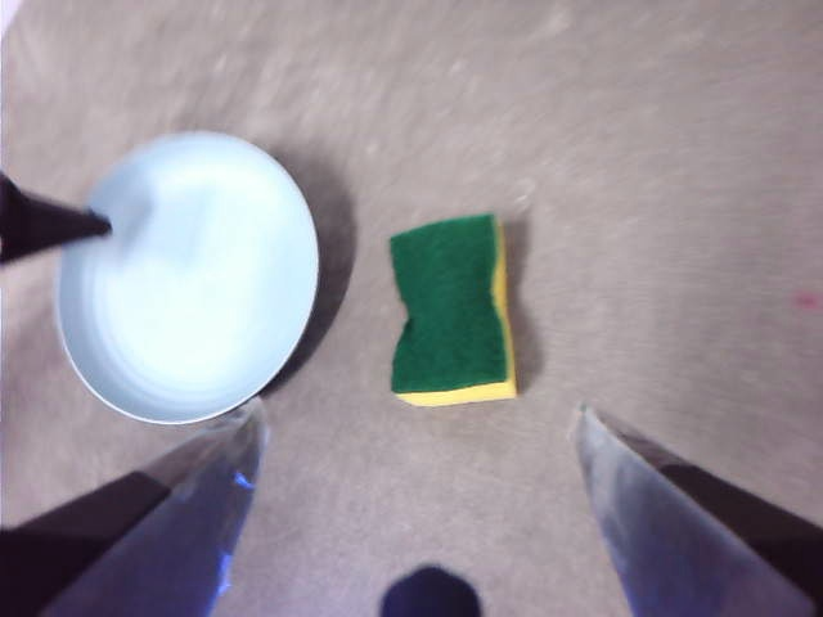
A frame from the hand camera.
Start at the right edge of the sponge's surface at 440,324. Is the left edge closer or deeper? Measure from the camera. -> Deeper.
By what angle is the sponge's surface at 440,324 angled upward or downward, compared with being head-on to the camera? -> Upward by 15°.
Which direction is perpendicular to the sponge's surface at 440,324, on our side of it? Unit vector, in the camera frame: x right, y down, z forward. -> x=-0.44, y=-0.27, z=-0.86
